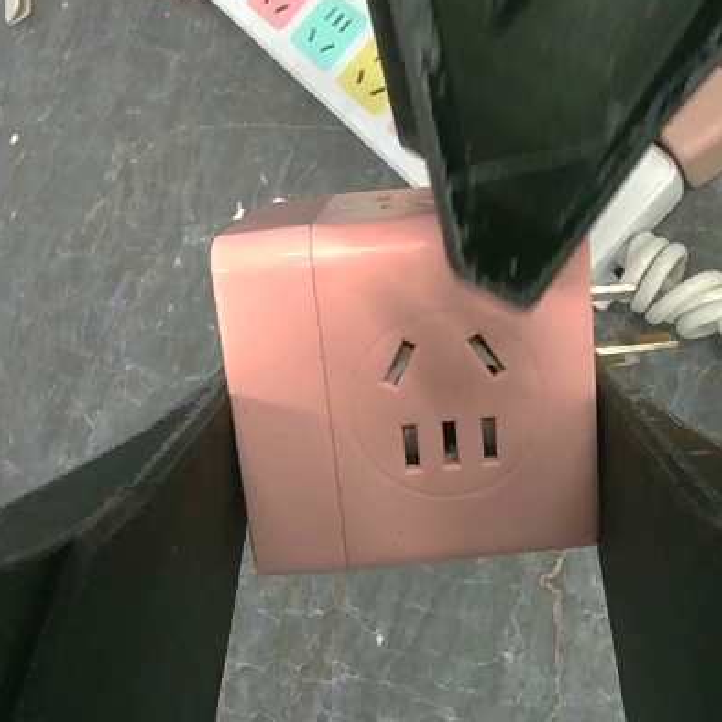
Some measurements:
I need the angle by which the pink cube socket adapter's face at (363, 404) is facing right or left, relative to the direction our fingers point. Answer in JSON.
{"direction": "right", "degrees": 3}

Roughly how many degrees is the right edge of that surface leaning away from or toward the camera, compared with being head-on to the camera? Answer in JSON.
{"direction": "toward", "degrees": 3}

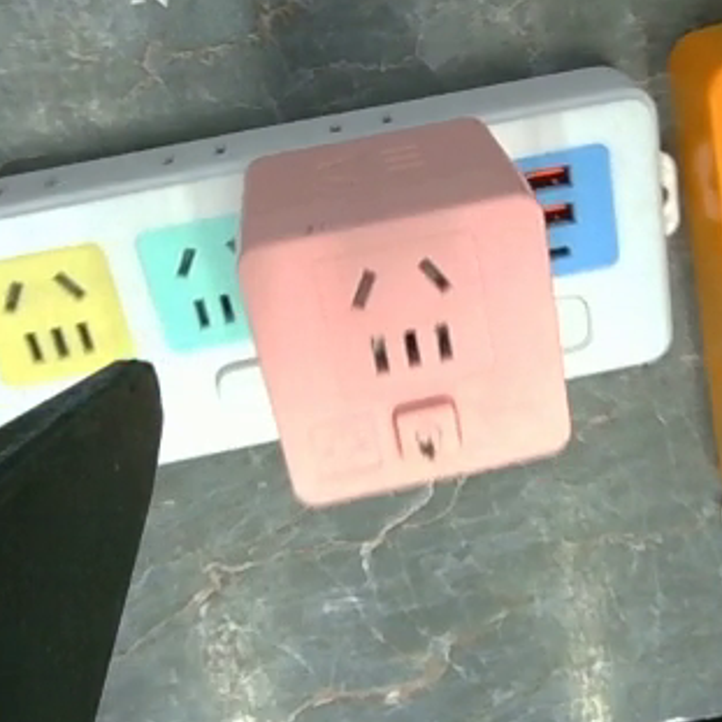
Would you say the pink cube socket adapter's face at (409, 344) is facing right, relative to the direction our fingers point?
yes

